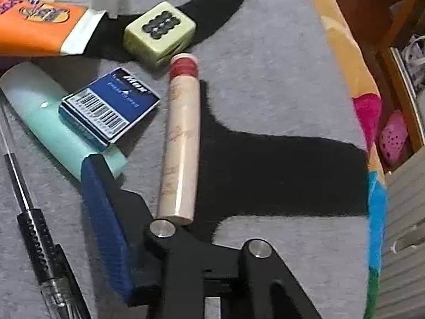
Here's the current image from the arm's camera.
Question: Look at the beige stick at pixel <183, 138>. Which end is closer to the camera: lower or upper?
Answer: lower

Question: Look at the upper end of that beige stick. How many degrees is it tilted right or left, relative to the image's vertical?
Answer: right by 3 degrees

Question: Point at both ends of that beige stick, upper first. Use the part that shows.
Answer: <184, 53> and <174, 223>

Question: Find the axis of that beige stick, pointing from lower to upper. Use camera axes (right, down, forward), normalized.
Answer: [0.00, -0.92, 0.40]

